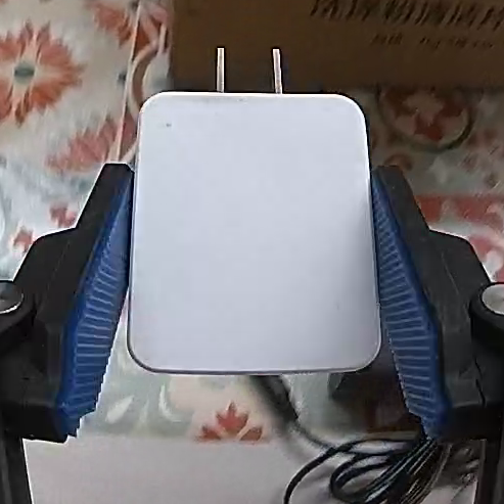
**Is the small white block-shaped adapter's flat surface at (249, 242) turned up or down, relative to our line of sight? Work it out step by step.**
Normal (right, down, forward): [0.11, -0.14, -0.98]
Result: up

